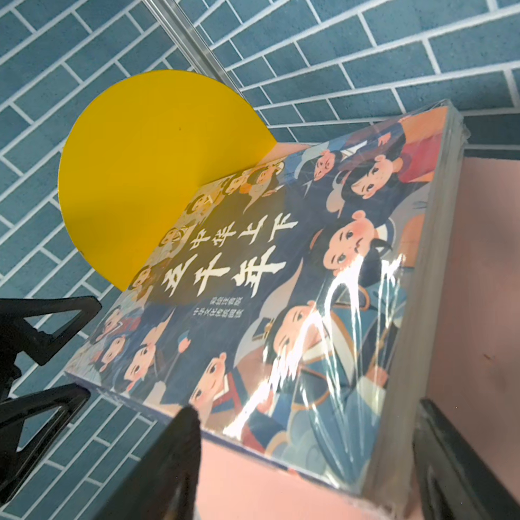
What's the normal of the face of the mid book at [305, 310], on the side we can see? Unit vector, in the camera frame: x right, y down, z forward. x=-0.63, y=-0.62, z=-0.47
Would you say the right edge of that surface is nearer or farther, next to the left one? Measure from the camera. Nearer
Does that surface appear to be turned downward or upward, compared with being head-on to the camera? Up
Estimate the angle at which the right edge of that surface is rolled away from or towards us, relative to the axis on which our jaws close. Towards by 36 deg
